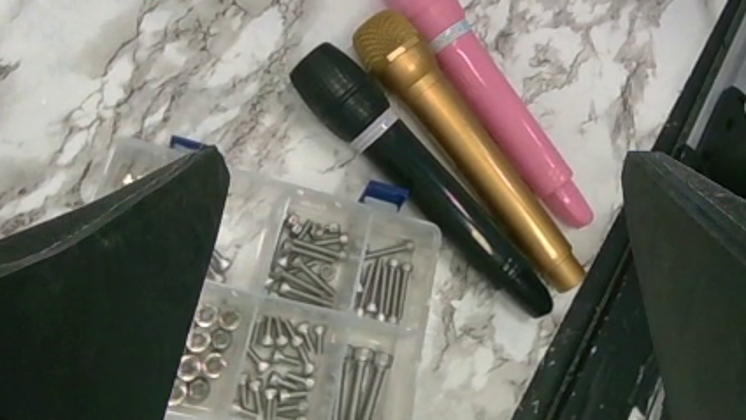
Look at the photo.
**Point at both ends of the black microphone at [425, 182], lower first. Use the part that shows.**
[548, 311] and [306, 56]

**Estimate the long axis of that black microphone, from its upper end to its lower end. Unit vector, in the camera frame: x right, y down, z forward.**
x=0.69, y=0.71, z=0.16

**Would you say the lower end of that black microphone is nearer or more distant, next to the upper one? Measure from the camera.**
more distant

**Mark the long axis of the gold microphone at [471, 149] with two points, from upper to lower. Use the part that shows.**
[366, 21] and [580, 282]

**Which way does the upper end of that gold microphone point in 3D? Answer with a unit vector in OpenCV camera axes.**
x=-0.64, y=-0.76, z=-0.11

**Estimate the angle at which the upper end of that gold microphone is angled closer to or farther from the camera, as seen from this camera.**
closer by 8°

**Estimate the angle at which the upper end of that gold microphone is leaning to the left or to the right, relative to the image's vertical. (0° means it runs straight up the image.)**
left by 39°

